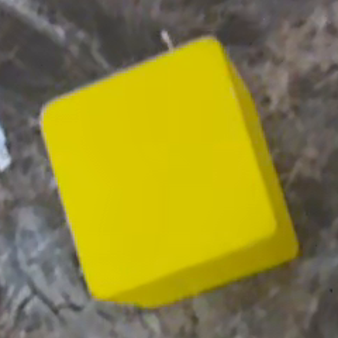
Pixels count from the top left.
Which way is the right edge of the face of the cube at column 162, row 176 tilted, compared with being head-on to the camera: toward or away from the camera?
toward the camera
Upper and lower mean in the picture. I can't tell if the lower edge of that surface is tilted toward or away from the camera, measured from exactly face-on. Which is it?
toward the camera
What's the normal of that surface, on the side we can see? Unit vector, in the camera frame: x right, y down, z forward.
x=-0.24, y=-0.17, z=-0.95
